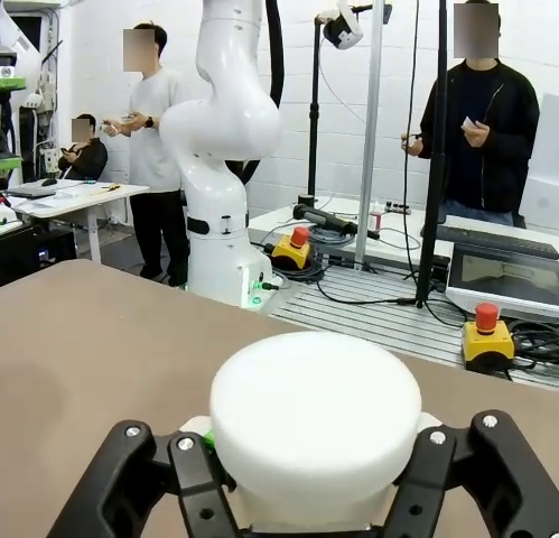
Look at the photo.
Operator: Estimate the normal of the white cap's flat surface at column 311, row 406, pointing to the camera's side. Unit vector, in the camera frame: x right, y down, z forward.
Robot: (-0.10, -0.90, -0.43)
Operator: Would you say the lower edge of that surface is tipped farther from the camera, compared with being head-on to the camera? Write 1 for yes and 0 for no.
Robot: 0
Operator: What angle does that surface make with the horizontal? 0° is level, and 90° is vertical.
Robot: 8°
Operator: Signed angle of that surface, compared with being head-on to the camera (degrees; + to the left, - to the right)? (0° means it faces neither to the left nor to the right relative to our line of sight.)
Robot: 5
